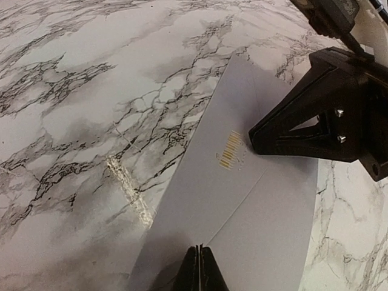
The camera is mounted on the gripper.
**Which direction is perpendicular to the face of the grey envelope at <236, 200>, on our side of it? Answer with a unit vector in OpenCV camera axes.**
x=0.21, y=-0.46, z=-0.86

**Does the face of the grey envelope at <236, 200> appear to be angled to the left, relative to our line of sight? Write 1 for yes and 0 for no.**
0

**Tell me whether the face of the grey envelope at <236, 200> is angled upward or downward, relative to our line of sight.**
Up

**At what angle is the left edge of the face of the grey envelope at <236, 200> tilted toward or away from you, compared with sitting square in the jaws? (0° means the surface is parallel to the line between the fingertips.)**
14° toward

